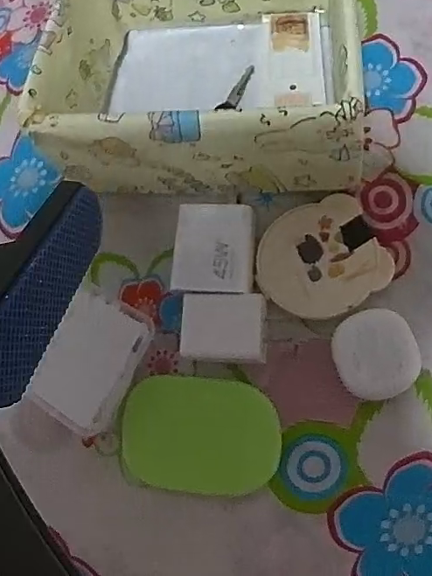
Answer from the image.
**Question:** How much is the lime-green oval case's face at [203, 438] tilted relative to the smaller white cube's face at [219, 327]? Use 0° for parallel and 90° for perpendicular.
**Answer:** 2 degrees

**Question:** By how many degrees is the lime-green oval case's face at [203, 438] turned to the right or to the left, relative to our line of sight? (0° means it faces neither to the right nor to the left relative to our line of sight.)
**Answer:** left by 14 degrees

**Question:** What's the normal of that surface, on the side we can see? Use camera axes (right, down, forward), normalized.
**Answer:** [-0.22, -0.25, -0.94]

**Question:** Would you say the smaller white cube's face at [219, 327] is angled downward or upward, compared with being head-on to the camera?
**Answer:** up

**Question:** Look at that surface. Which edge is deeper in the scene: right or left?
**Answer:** left

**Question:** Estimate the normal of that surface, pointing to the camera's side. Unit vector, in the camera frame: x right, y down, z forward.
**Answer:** [-0.22, -0.27, -0.94]

